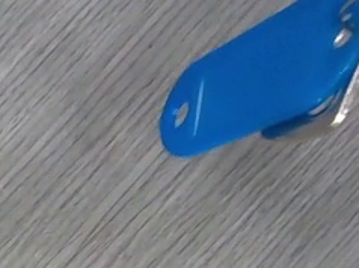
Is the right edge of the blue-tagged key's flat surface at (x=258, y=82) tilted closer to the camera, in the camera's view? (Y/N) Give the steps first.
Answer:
Normal (right, down, forward): (-0.76, -0.10, -0.64)
Result: Y
